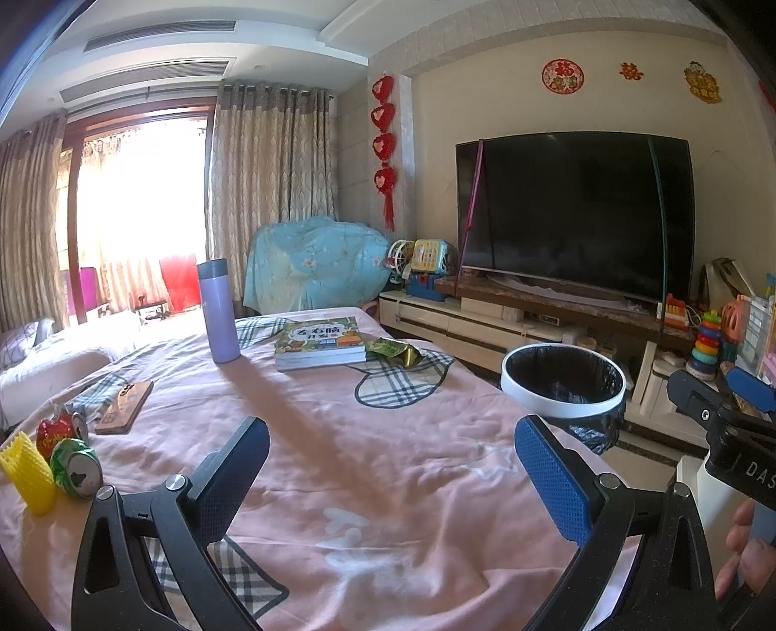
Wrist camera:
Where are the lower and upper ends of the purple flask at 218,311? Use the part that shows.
228,362 and 211,260
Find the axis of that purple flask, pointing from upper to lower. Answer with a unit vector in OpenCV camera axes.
x=0.06, y=0.97, z=0.24
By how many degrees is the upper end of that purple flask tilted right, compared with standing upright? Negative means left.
1
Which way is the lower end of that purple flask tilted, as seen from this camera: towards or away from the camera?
Away from the camera
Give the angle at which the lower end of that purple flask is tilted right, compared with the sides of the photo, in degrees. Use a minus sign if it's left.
10
